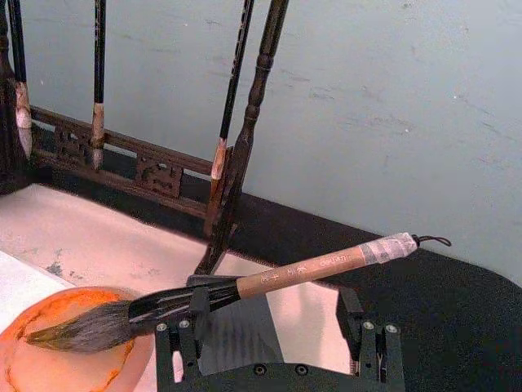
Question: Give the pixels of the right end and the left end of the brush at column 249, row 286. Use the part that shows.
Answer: column 445, row 231 and column 26, row 346

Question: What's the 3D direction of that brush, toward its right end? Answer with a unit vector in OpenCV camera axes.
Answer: [0.96, -0.27, -0.01]

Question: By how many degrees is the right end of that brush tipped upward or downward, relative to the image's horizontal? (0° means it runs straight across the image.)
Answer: up by 15 degrees

